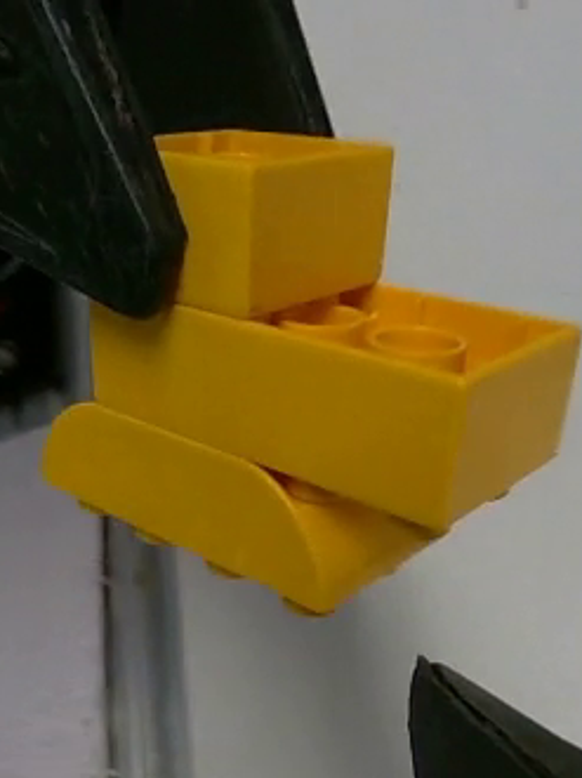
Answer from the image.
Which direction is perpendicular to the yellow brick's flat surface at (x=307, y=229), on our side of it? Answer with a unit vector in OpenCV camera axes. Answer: (0.74, 0.25, -0.62)
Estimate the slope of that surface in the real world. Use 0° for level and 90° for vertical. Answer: 84°
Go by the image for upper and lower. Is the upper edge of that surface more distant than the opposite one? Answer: no
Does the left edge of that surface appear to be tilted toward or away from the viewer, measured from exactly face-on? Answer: toward
